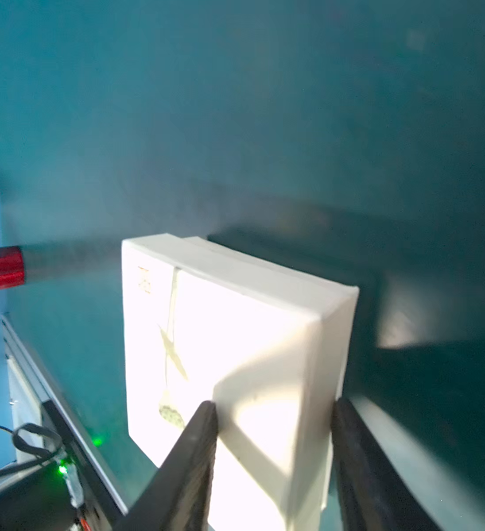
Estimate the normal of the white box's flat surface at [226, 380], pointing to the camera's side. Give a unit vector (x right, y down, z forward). x=-0.63, y=0.14, z=-0.77
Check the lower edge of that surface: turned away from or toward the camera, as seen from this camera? Away
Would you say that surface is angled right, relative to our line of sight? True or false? False
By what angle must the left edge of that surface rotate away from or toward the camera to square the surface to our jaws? Turn it toward the camera by 34 degrees
